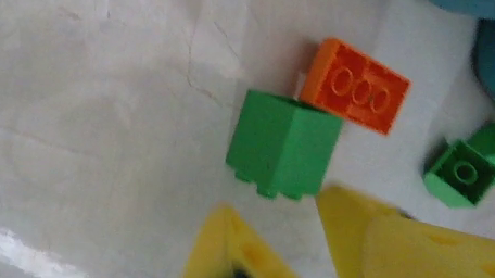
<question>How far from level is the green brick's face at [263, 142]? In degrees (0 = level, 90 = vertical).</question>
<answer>85 deg</answer>
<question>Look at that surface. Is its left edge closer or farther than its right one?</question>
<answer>farther</answer>
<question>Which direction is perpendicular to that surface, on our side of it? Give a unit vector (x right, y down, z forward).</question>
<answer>(-0.69, -0.05, -0.72)</answer>
